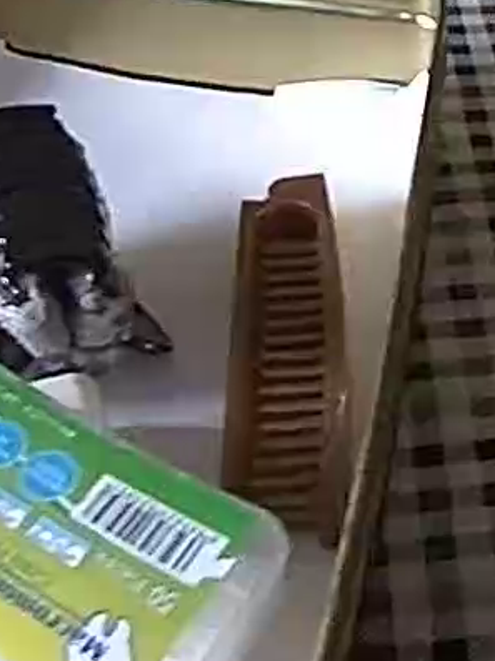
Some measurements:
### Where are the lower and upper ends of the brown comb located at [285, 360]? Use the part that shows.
[289, 545] and [285, 175]

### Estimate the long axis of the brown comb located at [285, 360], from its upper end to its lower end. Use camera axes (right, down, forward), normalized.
x=-0.03, y=0.79, z=-0.62

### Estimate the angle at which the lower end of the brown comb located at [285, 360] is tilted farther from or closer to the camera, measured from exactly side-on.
Closer to the camera by 38 degrees

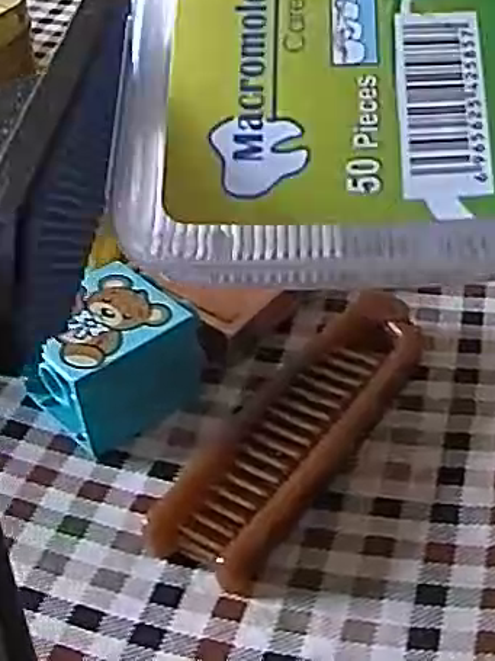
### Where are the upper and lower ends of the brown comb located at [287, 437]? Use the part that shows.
[402, 303] and [165, 562]

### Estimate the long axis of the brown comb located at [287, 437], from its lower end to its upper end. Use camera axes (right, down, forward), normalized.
x=0.58, y=-0.59, z=0.56

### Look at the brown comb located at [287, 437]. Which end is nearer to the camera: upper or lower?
The lower end

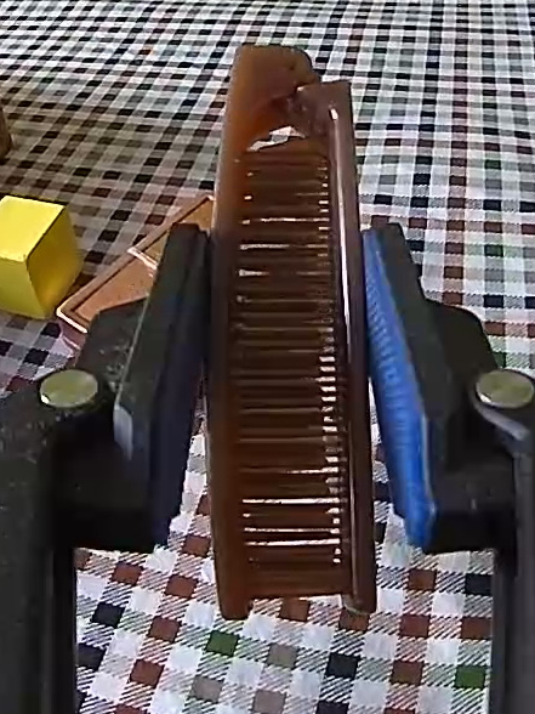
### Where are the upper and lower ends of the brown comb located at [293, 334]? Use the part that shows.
[284, 45] and [300, 618]

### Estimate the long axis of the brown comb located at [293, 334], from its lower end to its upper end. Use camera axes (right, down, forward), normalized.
x=-0.01, y=-0.97, z=0.24

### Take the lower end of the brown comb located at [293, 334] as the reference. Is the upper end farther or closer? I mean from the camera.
Farther

